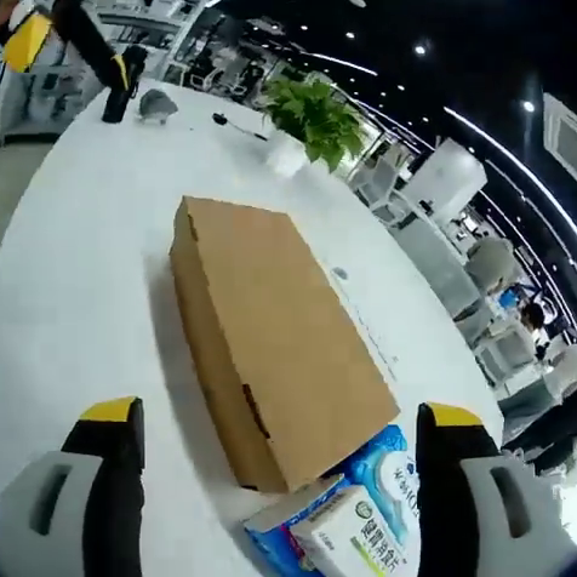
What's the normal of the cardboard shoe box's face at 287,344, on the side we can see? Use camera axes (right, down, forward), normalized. x=0.51, y=-0.61, z=-0.61
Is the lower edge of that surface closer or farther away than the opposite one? closer
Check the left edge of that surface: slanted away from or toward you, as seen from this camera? toward me
